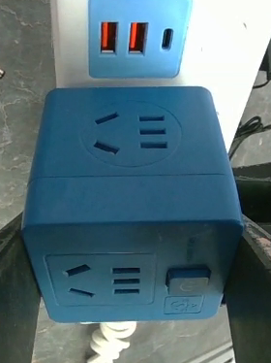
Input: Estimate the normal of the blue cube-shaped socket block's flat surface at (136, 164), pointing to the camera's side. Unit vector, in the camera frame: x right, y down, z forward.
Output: (0.03, -0.67, -0.74)
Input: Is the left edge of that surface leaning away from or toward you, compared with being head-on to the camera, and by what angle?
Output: 3° toward me
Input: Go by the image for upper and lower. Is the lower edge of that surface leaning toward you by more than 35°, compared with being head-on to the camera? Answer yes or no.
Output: Yes
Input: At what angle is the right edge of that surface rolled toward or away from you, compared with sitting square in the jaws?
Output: 2° away from me
